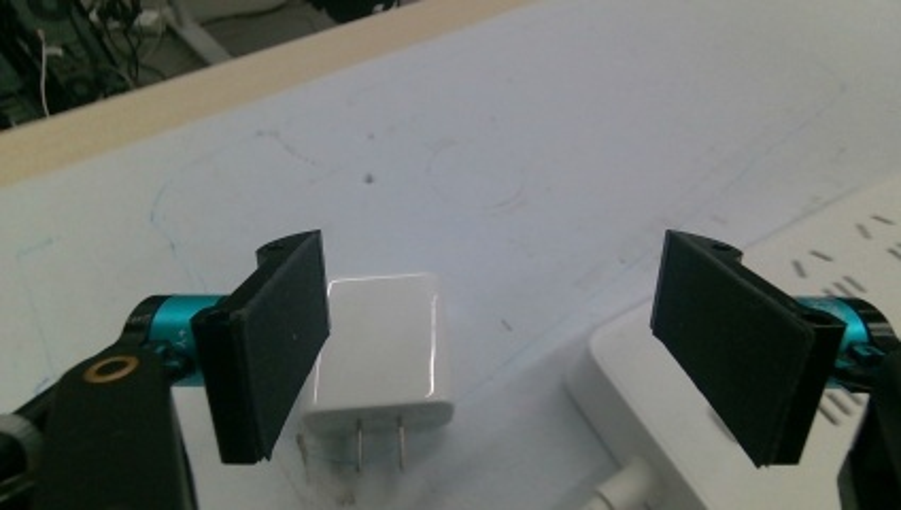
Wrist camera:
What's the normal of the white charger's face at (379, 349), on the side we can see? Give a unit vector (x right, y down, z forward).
x=0.08, y=-0.61, z=-0.79
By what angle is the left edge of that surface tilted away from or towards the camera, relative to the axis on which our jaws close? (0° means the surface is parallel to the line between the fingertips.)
5 degrees towards
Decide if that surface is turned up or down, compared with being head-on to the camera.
up
